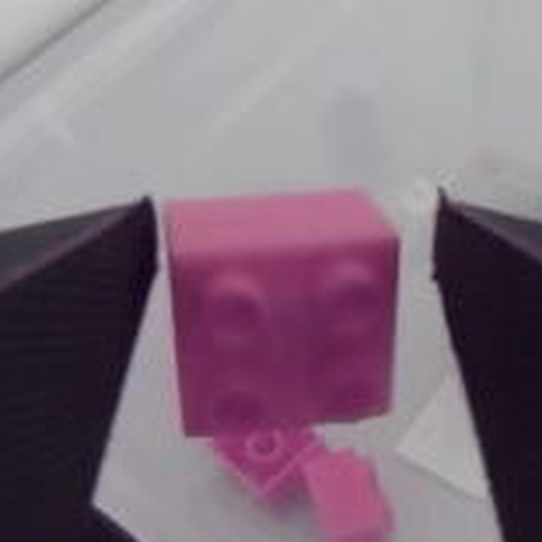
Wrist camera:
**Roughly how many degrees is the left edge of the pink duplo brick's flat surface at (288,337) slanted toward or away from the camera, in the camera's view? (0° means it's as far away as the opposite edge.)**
6 degrees toward

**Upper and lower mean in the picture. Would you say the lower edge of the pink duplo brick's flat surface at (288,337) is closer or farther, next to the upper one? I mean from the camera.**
farther

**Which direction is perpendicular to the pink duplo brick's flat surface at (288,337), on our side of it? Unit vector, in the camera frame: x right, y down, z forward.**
[0.07, 0.38, -0.92]

